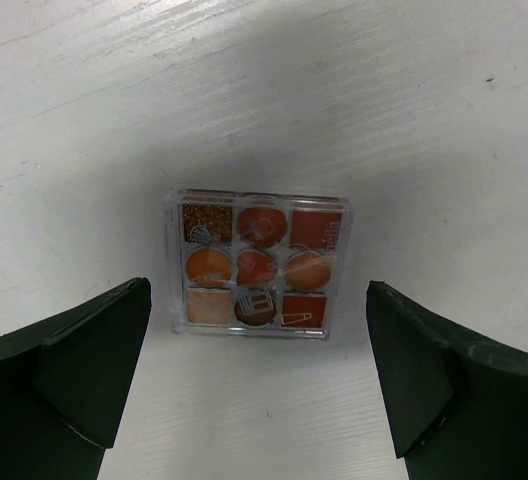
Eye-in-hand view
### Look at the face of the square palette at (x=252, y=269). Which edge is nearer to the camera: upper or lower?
upper

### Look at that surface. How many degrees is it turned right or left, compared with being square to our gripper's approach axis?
left by 4 deg

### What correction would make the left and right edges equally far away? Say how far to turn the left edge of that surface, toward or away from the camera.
turn it toward the camera by 8 deg

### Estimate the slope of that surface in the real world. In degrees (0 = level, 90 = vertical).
5 deg

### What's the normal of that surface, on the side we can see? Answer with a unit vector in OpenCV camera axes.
(-0.10, 0.51, -0.86)

